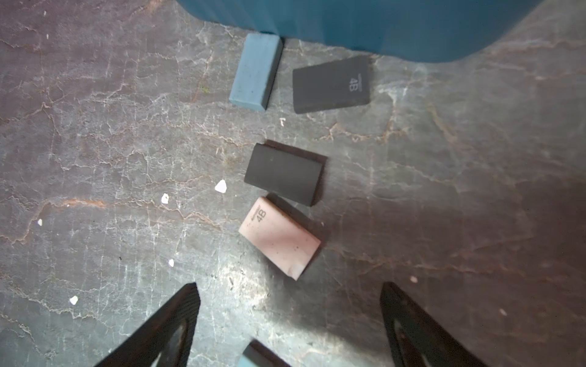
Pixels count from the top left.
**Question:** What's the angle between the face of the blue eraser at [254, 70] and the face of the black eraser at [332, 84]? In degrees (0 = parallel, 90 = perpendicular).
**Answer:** 2°

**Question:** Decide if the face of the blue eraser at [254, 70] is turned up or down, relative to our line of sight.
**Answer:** up

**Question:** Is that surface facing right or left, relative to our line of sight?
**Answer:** left

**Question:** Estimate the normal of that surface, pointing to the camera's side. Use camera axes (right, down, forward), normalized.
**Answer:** (-0.25, -0.09, -0.96)

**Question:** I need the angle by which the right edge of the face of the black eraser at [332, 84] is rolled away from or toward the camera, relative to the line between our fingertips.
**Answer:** 15° toward the camera

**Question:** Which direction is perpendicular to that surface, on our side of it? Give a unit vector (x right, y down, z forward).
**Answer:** (-0.25, -0.06, -0.97)

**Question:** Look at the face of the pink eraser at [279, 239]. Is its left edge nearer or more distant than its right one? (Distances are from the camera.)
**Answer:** more distant

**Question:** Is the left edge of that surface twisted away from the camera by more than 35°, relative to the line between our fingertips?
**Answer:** no

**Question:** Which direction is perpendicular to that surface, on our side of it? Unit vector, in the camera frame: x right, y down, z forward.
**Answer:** (-0.25, -0.08, -0.96)

